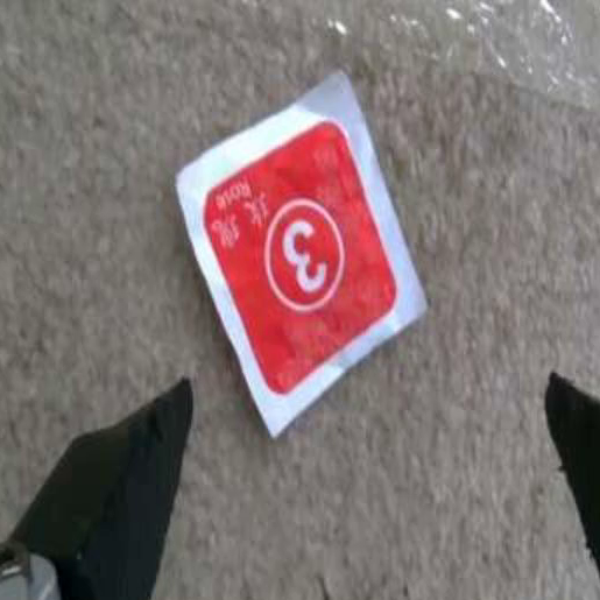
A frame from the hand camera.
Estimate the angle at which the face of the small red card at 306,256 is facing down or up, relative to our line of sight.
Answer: up by 5°
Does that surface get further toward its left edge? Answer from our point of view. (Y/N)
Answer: N
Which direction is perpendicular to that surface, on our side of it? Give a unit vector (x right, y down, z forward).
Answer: (0.34, -0.04, -0.94)
